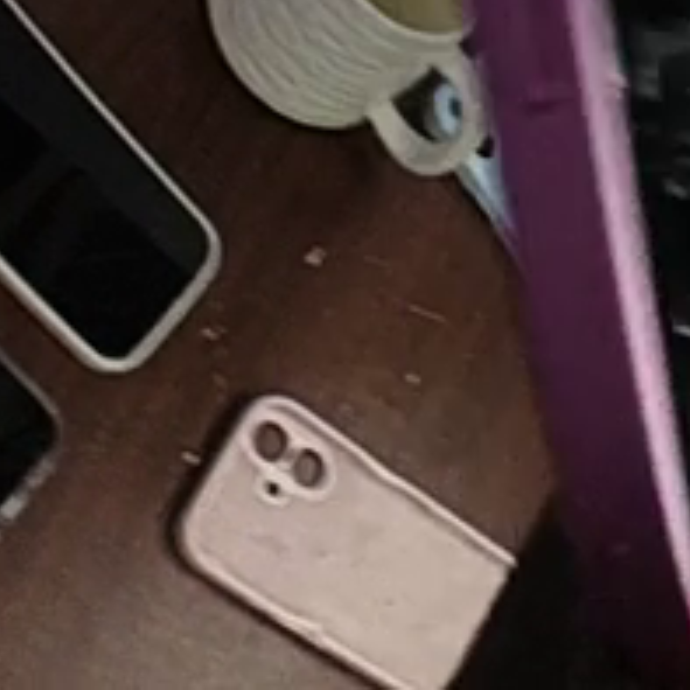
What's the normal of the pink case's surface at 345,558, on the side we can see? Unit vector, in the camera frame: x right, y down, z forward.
x=0.53, y=-0.22, z=-0.82

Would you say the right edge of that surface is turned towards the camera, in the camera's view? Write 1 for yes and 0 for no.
0

